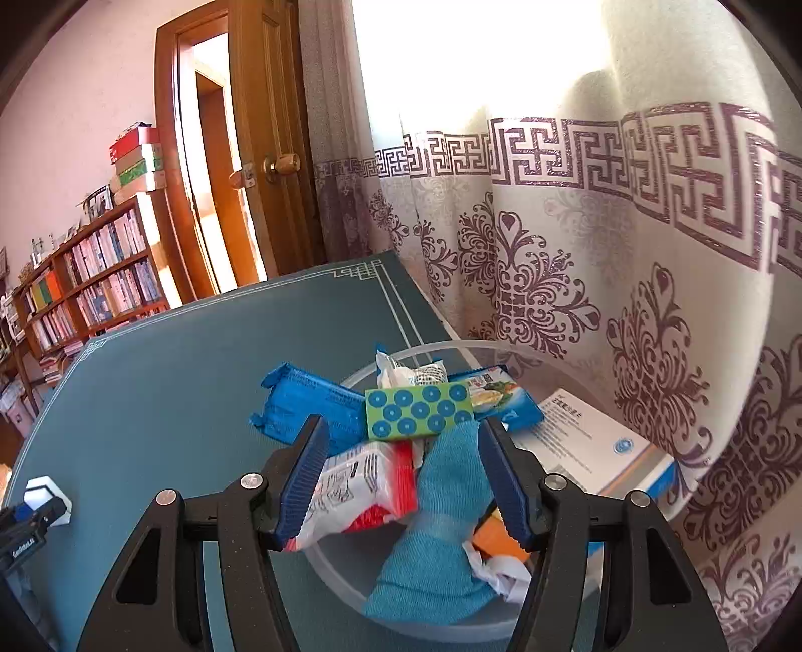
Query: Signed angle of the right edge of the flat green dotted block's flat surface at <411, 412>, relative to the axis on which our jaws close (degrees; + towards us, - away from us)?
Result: 1
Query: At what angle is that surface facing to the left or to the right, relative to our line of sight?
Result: 1° right
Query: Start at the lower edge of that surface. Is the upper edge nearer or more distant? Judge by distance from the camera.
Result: more distant
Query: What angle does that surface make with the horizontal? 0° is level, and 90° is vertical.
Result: 25°
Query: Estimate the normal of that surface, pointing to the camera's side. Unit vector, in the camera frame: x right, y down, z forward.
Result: x=-0.01, y=-0.53, z=-0.85
